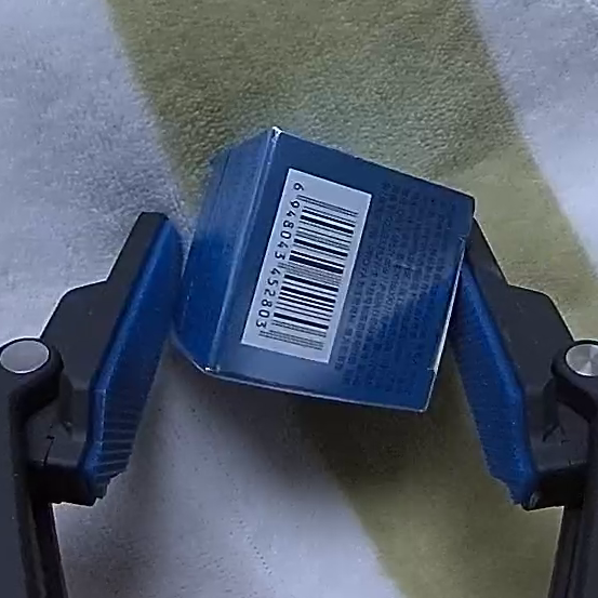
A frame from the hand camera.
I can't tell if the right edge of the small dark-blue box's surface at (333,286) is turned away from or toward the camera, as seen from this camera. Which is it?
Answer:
away
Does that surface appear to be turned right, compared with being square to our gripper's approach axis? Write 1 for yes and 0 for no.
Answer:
1
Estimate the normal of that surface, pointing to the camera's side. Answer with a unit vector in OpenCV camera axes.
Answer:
[0.27, 0.09, -0.96]
